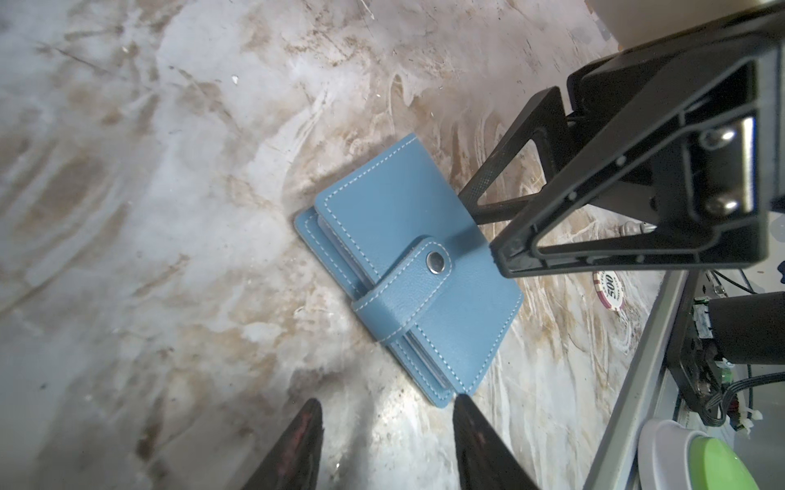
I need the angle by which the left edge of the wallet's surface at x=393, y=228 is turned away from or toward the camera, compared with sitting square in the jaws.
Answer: 27° toward
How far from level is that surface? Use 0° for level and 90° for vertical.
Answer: 2°
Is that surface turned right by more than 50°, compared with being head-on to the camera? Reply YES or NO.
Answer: NO
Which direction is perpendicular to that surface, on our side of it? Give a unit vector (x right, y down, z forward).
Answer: (0.48, -0.29, -0.83)
